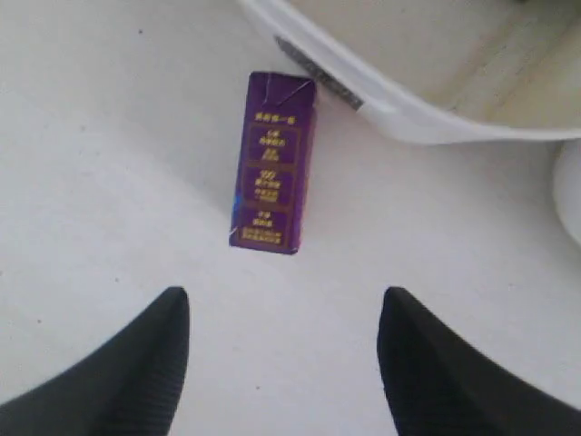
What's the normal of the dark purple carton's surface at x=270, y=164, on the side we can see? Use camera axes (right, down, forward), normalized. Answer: x=-0.10, y=0.06, z=-0.99
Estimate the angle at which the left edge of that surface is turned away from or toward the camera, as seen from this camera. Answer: 8° away
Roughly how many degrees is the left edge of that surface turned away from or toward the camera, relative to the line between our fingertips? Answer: 7° away
